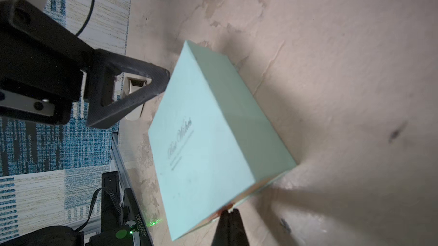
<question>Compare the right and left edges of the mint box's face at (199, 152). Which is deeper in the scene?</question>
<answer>left</answer>
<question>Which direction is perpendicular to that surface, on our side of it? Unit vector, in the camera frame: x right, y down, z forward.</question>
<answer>x=-0.76, y=-0.04, z=-0.65</answer>
